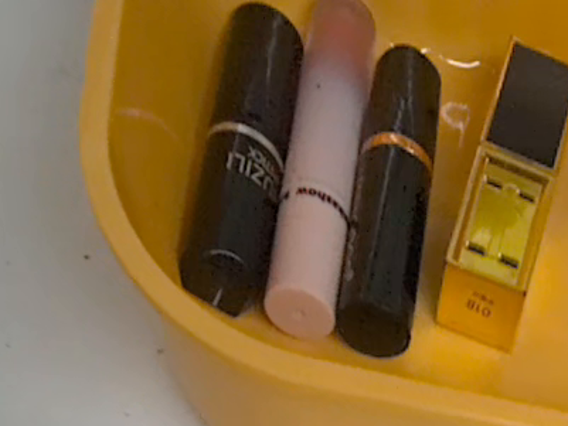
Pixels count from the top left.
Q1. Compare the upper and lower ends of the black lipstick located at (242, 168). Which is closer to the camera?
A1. lower

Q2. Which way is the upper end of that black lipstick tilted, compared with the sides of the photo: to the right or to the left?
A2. right

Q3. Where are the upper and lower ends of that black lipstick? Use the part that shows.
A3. (274, 10) and (214, 311)

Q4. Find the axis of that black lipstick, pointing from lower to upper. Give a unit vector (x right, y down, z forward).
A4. x=0.24, y=-0.80, z=0.55

